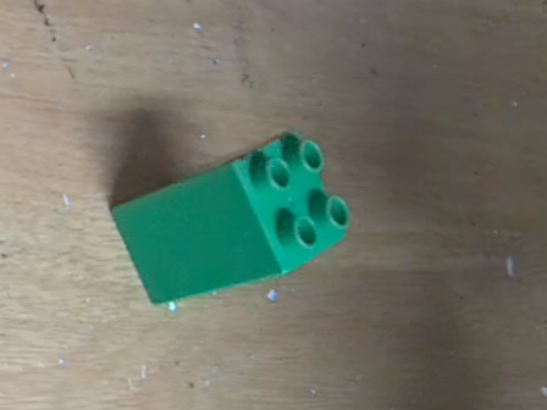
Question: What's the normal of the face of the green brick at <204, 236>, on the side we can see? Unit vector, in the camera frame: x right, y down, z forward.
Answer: [-0.43, 0.24, -0.87]

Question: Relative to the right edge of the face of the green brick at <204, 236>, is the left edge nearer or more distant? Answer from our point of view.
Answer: More distant.

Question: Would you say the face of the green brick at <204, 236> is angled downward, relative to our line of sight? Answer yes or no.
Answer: Yes.

